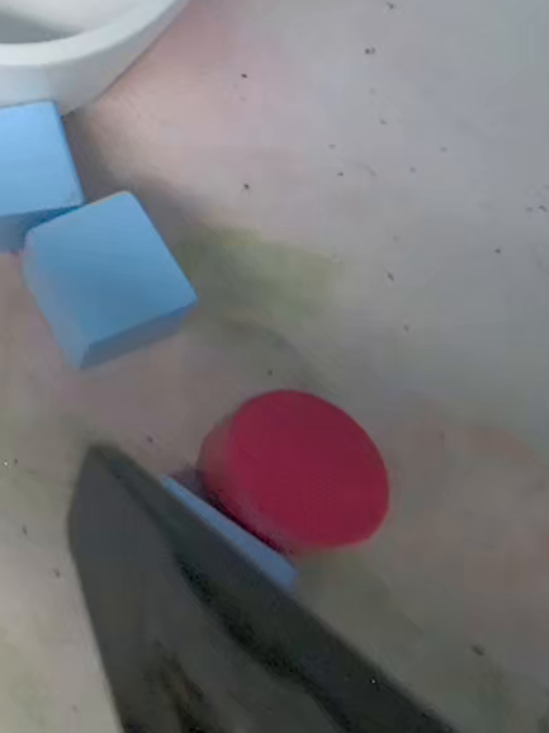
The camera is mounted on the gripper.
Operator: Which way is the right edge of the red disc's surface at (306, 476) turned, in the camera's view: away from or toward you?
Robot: Away from me
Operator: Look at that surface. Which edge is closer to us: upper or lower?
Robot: The lower edge
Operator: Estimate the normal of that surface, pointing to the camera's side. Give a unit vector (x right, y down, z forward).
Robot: [0.28, -0.24, -0.93]
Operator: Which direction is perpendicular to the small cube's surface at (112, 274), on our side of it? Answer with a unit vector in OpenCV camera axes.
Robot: [0.26, -0.21, -0.94]
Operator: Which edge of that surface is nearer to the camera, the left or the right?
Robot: The left edge
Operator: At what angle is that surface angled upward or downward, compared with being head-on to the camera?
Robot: 16° upward
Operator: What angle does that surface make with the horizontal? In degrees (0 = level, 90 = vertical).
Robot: 2°
